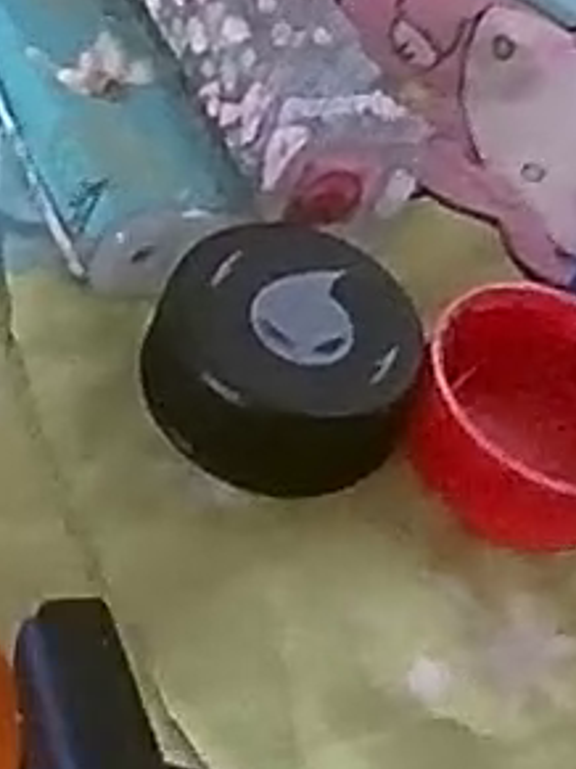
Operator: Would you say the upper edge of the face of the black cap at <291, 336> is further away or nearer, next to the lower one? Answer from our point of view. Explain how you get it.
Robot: Normal (right, down, forward): (0.29, -0.61, -0.74)
Result: further away
